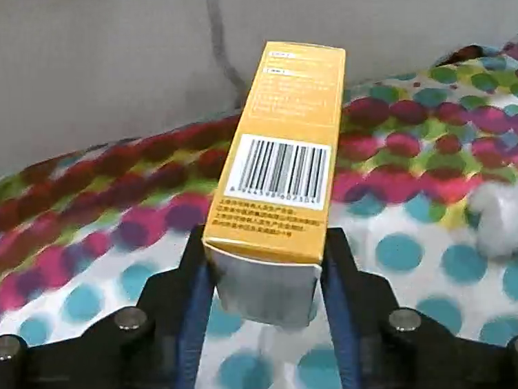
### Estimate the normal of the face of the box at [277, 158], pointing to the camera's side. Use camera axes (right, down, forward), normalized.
[-0.02, -0.57, -0.82]

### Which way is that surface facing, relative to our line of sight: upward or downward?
Up.

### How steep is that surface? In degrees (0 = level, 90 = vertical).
10 degrees.

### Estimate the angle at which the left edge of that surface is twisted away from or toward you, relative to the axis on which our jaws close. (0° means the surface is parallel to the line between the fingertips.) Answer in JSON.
{"direction": "away", "degrees": 1}

